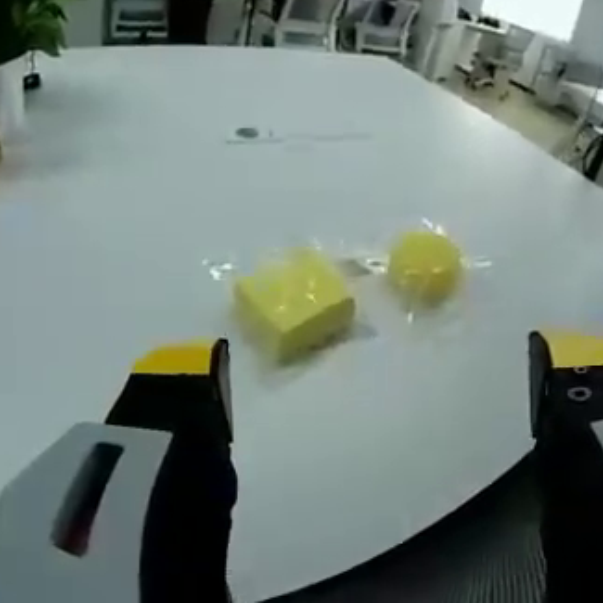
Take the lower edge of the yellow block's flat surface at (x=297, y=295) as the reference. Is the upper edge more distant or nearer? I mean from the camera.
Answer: More distant
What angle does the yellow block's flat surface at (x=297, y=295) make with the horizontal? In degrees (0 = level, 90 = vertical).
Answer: 1°
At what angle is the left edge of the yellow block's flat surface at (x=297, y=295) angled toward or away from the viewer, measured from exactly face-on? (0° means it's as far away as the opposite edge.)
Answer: 8° toward
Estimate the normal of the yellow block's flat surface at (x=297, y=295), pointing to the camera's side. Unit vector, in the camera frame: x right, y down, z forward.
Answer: [0.11, -0.66, -0.74]
